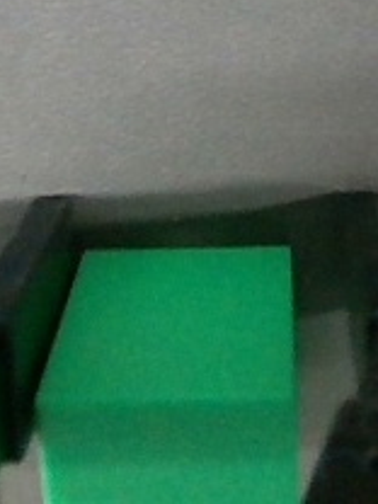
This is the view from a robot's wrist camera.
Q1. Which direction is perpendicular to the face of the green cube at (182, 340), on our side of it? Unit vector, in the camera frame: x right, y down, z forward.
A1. (-0.09, -0.82, -0.56)

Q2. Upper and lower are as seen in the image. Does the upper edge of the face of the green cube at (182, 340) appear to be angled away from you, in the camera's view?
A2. Yes

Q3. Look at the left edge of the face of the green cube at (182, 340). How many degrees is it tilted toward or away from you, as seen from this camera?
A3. 9° away from me

